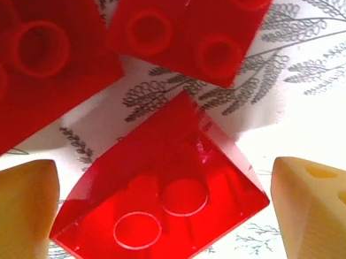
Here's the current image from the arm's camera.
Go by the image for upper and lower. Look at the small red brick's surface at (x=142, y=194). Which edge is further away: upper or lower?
lower
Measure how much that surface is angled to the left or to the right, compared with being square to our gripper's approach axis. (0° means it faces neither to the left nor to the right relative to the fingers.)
right by 6°
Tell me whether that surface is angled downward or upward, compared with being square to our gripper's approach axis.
up
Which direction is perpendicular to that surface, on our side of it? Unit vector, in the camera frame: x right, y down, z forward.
[0.13, 0.46, -0.88]
